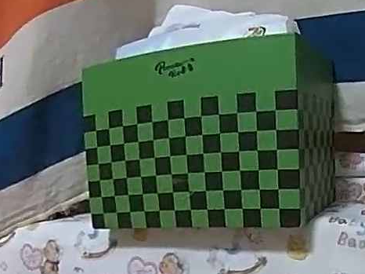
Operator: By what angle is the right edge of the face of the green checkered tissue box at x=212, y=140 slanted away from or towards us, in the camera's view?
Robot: 24° towards us.
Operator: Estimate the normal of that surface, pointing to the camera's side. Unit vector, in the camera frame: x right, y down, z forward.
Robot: x=-0.47, y=0.03, z=-0.88
